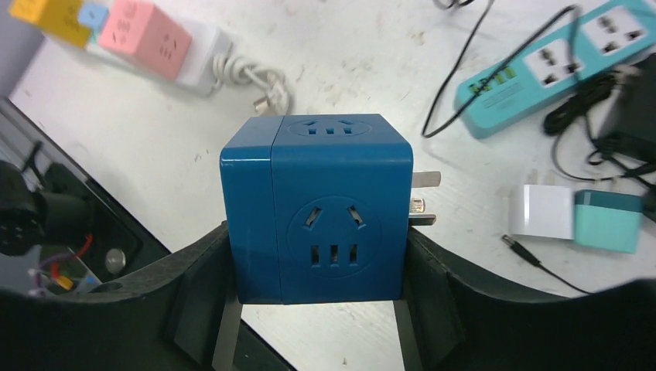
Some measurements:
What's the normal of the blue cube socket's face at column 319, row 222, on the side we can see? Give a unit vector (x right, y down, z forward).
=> x=0.05, y=0.35, z=-0.94
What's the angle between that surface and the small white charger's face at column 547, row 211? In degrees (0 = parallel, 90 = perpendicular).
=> 36 degrees.
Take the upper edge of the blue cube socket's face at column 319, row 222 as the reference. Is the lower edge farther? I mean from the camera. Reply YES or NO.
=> YES
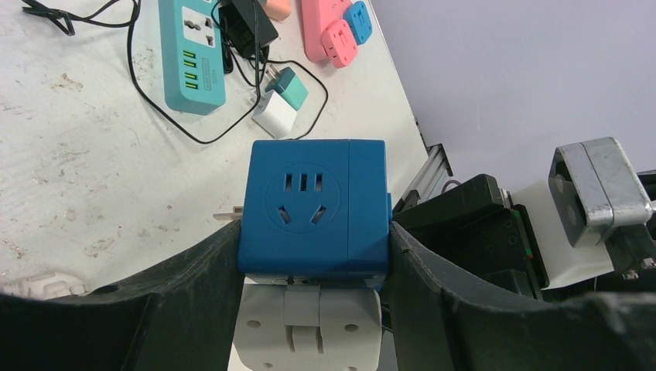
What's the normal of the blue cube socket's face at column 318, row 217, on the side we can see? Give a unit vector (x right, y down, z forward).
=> x=-0.06, y=-0.46, z=-0.89
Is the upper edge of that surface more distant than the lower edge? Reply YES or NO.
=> YES
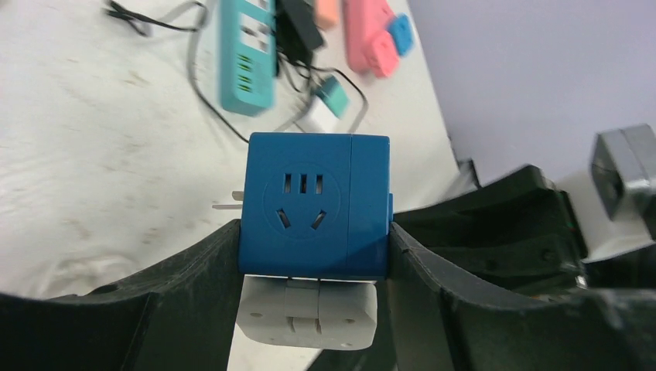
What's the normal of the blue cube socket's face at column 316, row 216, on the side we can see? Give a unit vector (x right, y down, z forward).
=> x=-0.05, y=-0.29, z=-0.96
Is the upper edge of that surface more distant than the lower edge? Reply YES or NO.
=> YES
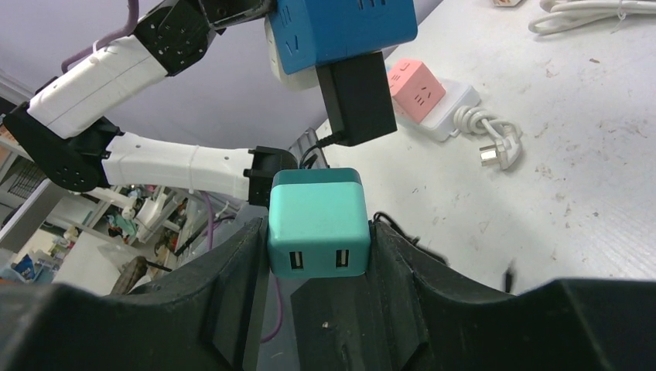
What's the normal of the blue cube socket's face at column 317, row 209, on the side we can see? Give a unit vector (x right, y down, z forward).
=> x=-0.04, y=-0.78, z=-0.63
